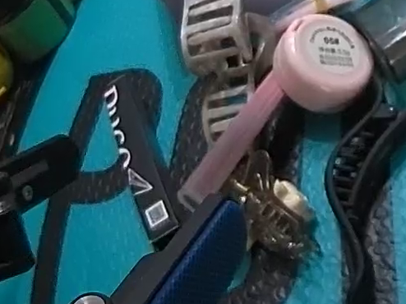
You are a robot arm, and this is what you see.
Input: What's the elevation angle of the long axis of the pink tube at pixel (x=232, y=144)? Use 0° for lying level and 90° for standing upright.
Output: 16°
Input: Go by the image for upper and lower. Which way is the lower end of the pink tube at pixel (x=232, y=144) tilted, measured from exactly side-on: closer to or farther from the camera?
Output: Closer
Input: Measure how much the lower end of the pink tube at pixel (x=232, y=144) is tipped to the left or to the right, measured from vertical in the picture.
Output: Left by 36°
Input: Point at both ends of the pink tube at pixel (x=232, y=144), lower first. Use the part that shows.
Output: (x=186, y=209) and (x=281, y=79)
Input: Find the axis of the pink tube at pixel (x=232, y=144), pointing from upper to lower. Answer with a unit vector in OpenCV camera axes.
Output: x=-0.55, y=0.69, z=-0.47
